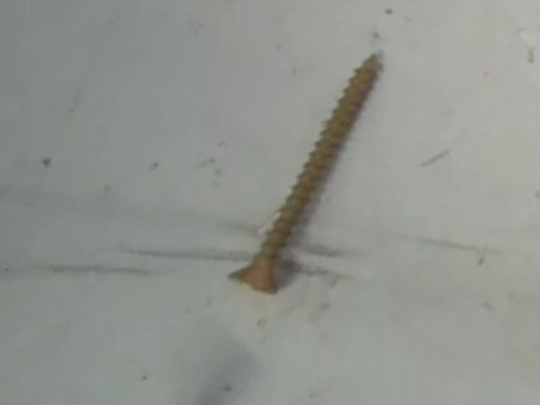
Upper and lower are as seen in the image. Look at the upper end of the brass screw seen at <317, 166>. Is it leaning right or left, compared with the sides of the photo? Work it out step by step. Ends: upper <377, 54>; lower <250, 288>
Result: right
